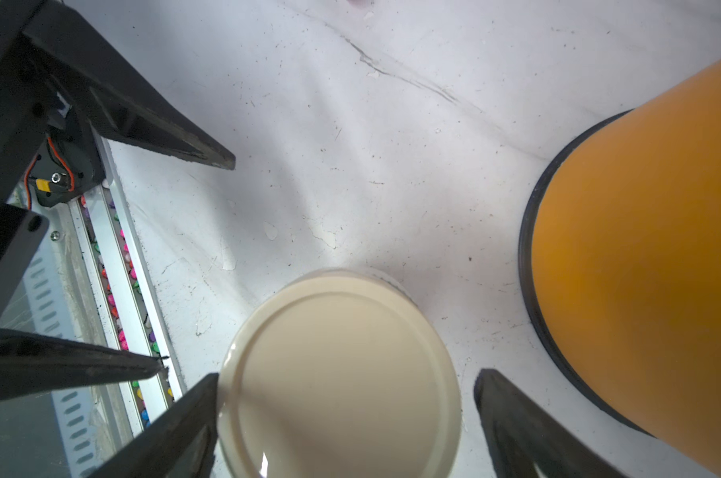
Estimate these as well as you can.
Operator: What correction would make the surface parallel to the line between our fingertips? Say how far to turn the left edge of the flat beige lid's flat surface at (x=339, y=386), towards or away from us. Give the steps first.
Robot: Normal (right, down, forward): (-0.04, -0.04, -1.00)
Line between the fingertips: (1.00, 0.01, 0.04)
Result: turn it 4 degrees towards us
